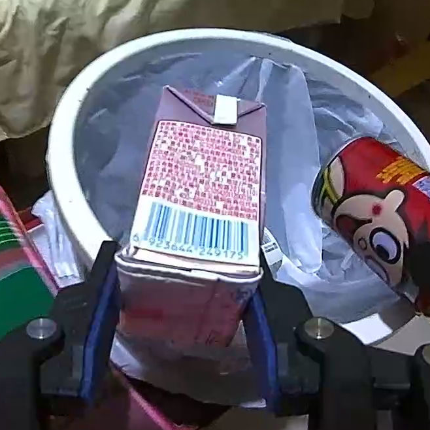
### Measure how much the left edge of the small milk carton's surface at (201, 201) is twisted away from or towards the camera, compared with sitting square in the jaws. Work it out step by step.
Normal (right, down, forward): x=0.22, y=-0.57, z=-0.79
Line between the fingertips: x=0.99, y=0.00, z=0.10
Result: 8 degrees towards the camera.

